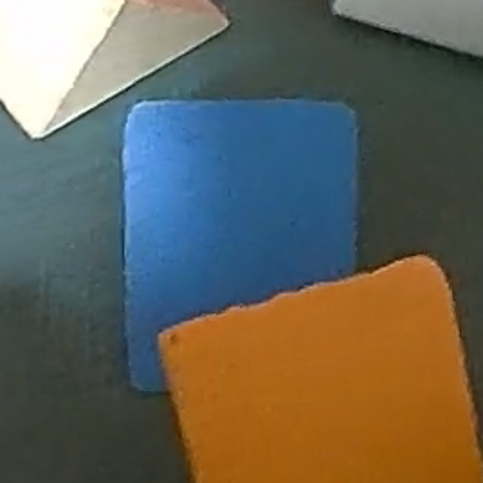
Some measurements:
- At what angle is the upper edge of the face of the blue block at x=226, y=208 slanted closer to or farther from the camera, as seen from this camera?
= closer by 5°
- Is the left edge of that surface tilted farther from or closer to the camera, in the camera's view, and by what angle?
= farther by 1°
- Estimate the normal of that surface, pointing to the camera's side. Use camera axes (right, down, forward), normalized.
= (-0.01, 0.12, -0.99)
